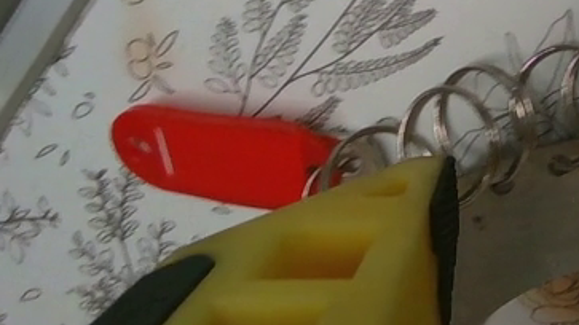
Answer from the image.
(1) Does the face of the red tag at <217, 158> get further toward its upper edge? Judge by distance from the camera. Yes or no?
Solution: No.
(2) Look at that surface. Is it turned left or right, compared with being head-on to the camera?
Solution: Left.
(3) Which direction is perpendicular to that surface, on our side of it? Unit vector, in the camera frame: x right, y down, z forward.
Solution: (-0.42, 0.47, -0.78)
